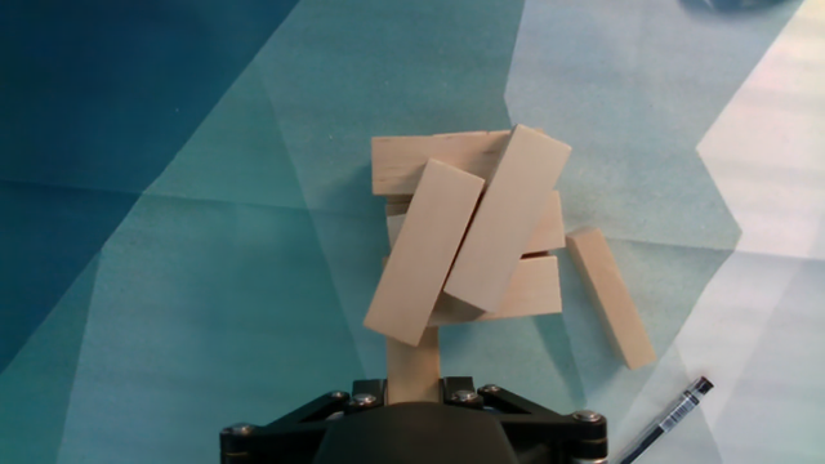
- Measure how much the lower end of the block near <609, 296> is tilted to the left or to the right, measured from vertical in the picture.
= 24° right
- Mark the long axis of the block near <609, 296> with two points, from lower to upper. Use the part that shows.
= <641, 366> and <580, 229>
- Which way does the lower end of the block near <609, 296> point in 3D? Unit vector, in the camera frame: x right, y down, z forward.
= x=0.42, y=0.91, z=0.02
